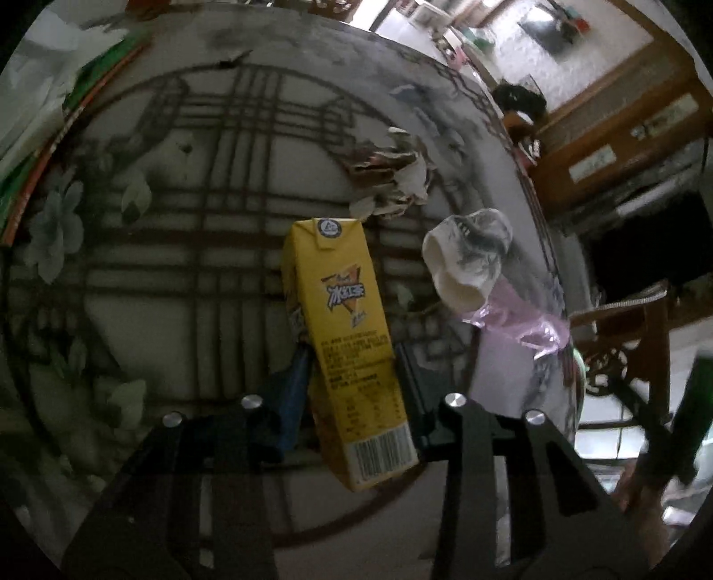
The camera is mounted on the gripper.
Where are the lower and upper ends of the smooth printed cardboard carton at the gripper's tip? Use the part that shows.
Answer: column 379, row 486 and column 319, row 216
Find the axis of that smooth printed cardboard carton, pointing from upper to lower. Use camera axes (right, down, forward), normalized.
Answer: [0.22, 0.96, -0.18]
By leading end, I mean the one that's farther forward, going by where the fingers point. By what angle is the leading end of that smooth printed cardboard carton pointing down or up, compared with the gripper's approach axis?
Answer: 62° up
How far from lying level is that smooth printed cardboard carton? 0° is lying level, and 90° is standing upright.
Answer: 1°
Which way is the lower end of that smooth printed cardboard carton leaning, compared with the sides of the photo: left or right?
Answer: right
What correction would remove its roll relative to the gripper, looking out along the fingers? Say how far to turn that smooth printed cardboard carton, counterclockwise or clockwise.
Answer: turn it 14° clockwise
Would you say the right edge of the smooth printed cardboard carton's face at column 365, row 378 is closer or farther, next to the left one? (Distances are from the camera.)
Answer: farther
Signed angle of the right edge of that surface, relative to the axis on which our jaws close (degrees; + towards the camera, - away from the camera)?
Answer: -20
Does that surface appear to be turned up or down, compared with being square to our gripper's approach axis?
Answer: up
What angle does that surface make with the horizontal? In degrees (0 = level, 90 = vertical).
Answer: 3°
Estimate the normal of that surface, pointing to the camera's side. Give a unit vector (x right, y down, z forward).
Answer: [0.36, -0.24, -0.90]
